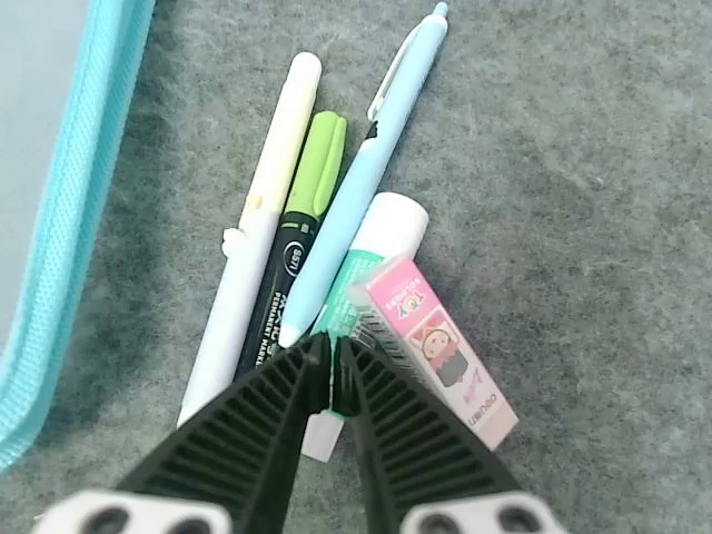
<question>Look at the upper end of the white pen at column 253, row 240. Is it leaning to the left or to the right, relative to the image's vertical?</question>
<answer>Right.</answer>
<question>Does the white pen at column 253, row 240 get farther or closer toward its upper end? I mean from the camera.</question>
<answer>Farther.</answer>
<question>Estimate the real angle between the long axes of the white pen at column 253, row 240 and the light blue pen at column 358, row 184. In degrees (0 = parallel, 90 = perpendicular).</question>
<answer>10 deg.</answer>
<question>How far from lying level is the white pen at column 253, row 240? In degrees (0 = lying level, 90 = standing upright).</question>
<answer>1 deg.</answer>
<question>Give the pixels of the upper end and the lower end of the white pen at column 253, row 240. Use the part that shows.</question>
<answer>column 309, row 53 and column 195, row 429</answer>
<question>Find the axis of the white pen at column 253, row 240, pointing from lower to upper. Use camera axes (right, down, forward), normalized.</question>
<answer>[0.22, -0.93, 0.29]</answer>
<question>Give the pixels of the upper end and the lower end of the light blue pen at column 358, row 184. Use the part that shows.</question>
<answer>column 440, row 1 and column 285, row 347</answer>
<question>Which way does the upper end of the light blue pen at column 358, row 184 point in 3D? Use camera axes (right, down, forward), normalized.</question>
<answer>[0.36, -0.86, 0.36]</answer>
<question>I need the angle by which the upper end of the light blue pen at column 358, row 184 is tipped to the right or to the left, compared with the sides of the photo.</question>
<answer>24 deg right.</answer>
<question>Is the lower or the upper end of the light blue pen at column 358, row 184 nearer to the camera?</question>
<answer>Lower.</answer>
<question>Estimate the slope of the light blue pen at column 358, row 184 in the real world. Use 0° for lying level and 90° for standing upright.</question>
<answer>4 deg.</answer>
